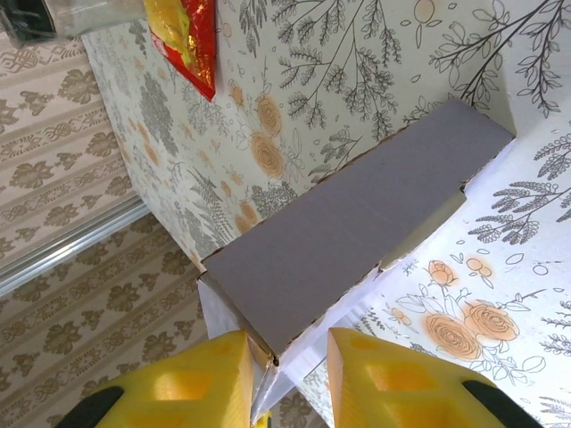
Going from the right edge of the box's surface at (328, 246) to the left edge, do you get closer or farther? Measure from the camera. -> Closer
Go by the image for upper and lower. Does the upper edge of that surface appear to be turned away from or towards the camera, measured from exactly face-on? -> Away
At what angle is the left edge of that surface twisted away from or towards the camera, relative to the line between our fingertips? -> Towards by 6 deg
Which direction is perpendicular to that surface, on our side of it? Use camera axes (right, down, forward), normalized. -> [0.10, -0.55, -0.83]
